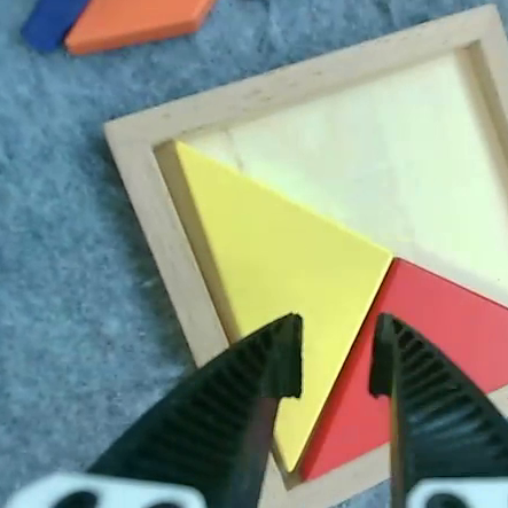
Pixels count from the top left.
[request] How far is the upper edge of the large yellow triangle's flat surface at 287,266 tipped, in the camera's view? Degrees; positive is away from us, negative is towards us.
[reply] -3
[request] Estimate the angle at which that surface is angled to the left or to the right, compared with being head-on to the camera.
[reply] 7 degrees to the right
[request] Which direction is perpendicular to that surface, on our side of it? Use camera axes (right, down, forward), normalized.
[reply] x=0.05, y=0.03, z=-1.00
